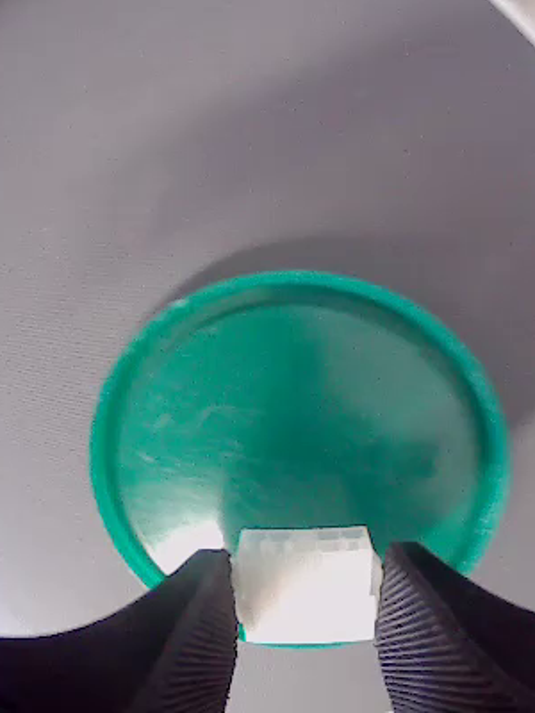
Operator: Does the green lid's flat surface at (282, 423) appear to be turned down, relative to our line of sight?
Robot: Yep.
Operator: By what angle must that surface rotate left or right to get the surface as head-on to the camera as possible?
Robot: Turn it 3° right.
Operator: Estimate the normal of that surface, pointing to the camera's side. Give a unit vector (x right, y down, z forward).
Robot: (-0.08, 0.08, -0.99)
